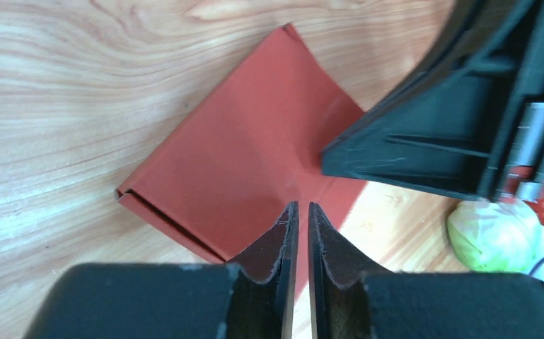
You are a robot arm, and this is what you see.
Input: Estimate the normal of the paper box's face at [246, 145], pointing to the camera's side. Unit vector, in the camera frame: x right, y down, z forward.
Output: [0.32, -0.14, -0.94]
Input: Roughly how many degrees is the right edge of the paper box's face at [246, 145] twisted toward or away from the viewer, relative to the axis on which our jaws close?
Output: away from the viewer by 24 degrees
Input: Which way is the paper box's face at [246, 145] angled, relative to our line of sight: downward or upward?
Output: upward
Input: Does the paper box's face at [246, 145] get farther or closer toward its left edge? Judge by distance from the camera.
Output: closer
